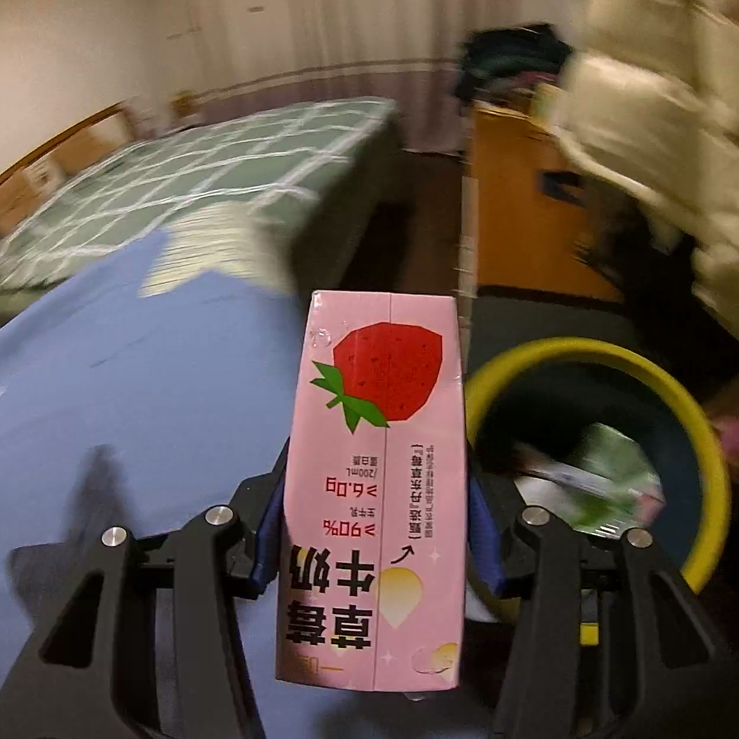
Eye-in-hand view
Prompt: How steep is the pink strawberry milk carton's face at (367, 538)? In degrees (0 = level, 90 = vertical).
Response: 12 degrees

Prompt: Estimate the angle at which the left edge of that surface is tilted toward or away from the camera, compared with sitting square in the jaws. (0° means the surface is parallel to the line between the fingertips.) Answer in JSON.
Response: {"direction": "toward", "degrees": 2}

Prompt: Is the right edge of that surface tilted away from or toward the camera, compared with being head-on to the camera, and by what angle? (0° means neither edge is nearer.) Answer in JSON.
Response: {"direction": "away", "degrees": 1}

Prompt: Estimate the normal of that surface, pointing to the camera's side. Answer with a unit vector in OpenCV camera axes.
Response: (0.02, -0.47, -0.88)

